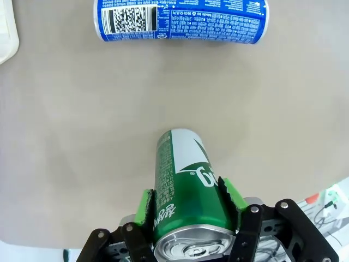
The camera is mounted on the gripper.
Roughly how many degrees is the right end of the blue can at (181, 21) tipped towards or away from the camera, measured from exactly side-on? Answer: Away by 3°
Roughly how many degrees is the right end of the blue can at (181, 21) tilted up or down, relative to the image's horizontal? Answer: 0°
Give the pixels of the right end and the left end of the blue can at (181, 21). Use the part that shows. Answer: (267, 29) and (94, 28)
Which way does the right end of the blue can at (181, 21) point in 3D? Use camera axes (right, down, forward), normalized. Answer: [1.00, -0.02, 0.01]
